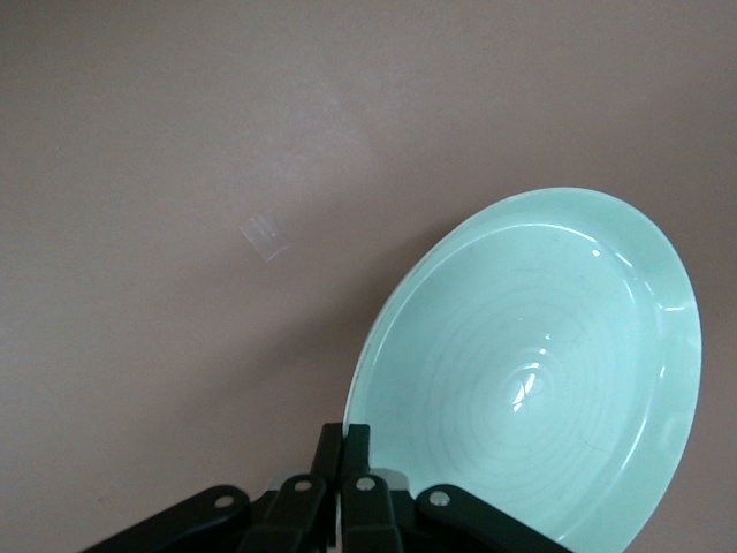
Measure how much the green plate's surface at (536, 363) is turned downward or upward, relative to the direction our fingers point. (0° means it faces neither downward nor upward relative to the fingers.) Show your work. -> Normal (right, down, forward): (0.28, 0.18, -0.94)
Fingers: (0.01, -0.08, 1.00)
Result: 7 deg downward
